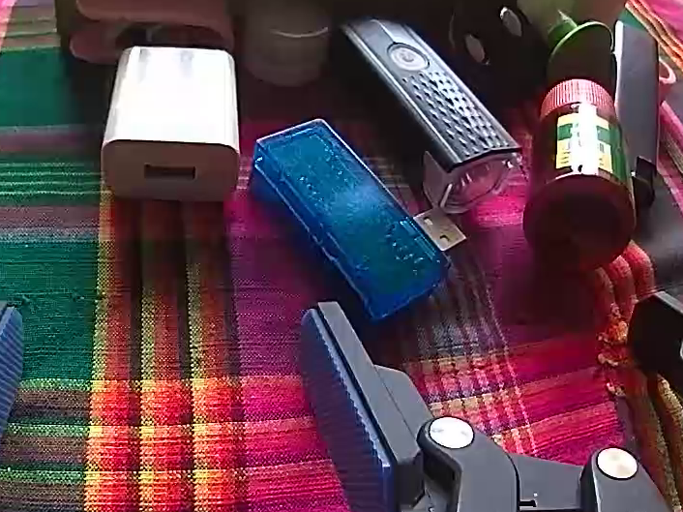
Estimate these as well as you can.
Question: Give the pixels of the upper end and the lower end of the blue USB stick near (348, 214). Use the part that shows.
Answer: (270, 128) and (423, 301)

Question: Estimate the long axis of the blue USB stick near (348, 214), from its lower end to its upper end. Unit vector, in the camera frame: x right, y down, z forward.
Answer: x=-0.62, y=-0.73, z=0.28

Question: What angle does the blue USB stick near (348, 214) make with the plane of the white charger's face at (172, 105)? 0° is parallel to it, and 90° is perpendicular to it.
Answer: 4°.

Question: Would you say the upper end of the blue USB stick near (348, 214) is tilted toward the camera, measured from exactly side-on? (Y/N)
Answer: N

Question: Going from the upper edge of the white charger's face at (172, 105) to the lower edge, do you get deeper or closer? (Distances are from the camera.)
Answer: Closer.

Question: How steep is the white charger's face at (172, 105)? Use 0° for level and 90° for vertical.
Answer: 2°.

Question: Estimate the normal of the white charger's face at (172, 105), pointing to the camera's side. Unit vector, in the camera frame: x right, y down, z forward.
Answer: x=0.24, y=-0.59, z=-0.77

